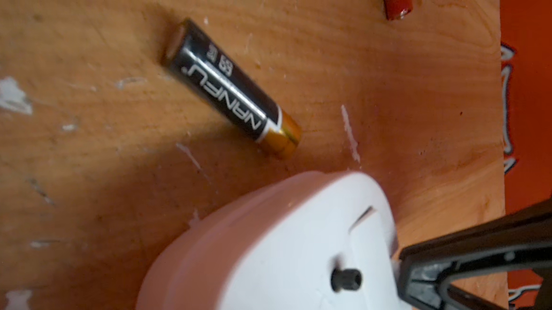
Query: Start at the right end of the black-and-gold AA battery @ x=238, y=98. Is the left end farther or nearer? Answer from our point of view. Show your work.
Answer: Ends: left x=172, y=37; right x=294, y=149
Axis, right to left (right, down, forward): x=-0.68, y=-0.51, z=-0.53
Result: nearer
